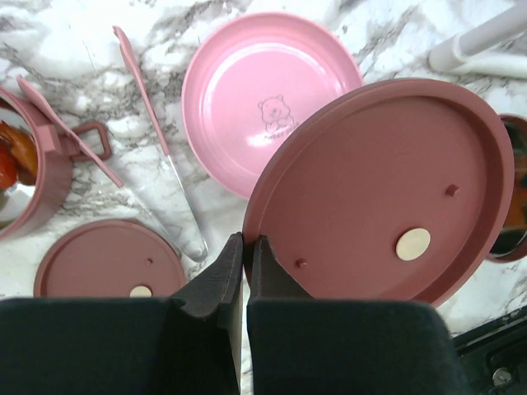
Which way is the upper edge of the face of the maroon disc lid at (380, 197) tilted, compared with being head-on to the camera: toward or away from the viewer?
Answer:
Toward
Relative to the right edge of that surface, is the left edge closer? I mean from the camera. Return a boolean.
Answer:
True
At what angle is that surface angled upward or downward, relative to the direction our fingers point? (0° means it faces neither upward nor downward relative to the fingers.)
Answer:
24° up
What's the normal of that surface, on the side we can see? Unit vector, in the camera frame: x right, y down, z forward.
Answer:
[0.22, 0.42, -0.88]
